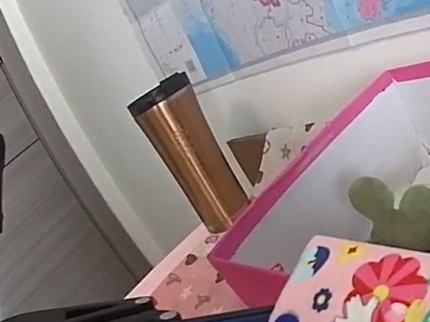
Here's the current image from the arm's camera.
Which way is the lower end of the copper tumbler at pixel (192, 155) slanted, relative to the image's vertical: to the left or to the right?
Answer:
Right.
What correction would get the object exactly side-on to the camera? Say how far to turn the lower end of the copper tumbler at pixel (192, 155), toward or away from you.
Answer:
Turn it 14 degrees toward me.
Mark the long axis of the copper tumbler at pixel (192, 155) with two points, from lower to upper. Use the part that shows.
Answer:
(234, 225) and (153, 85)
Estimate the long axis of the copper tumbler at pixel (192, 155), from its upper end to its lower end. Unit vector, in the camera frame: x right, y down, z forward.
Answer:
x=0.49, y=0.83, z=0.26
